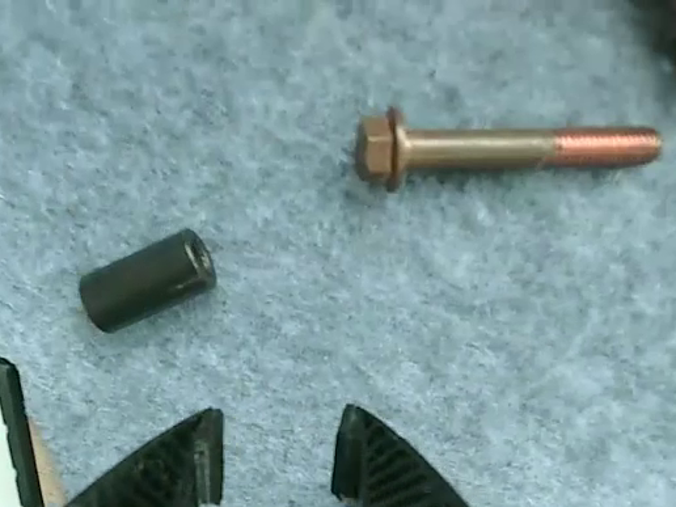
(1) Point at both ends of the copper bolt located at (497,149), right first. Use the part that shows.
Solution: (660,149) and (356,150)
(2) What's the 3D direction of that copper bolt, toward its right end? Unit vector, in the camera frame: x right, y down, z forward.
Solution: x=0.98, y=-0.01, z=0.19
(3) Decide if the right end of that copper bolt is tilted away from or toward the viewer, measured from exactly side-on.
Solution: away
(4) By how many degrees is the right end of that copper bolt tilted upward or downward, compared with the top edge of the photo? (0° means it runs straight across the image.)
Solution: 0°
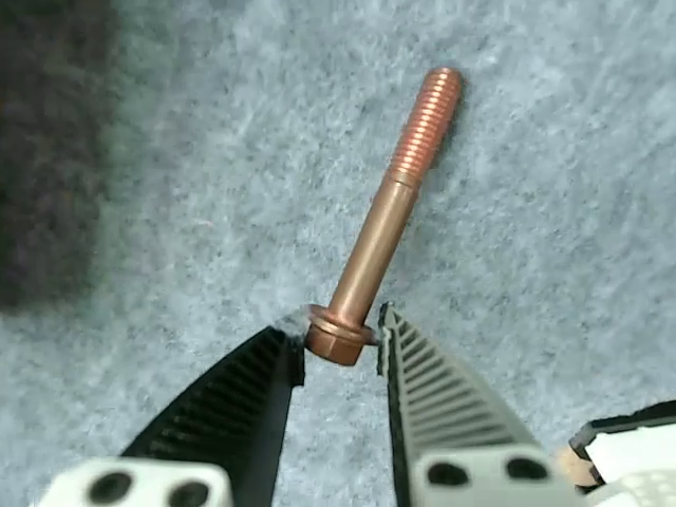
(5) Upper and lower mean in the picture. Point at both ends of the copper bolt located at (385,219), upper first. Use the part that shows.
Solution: (449,68) and (326,359)
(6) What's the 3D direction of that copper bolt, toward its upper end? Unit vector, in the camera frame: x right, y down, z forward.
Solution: x=0.38, y=-0.92, z=-0.14
